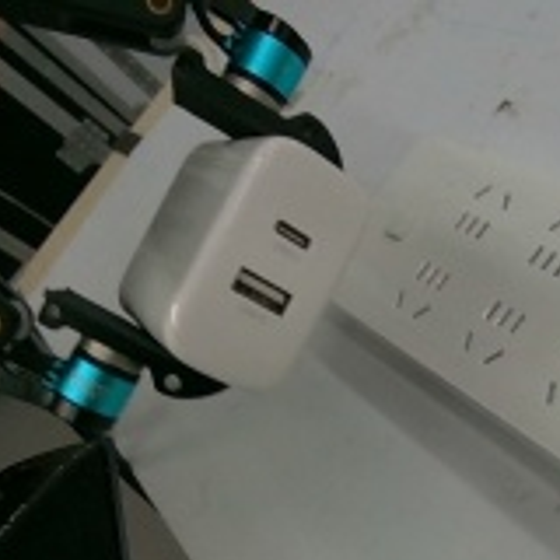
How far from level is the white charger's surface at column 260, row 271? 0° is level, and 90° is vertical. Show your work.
Normal (right, down, forward): (0.31, 0.10, -0.94)
Up: (-0.63, -0.53, -0.57)
Result: 73°
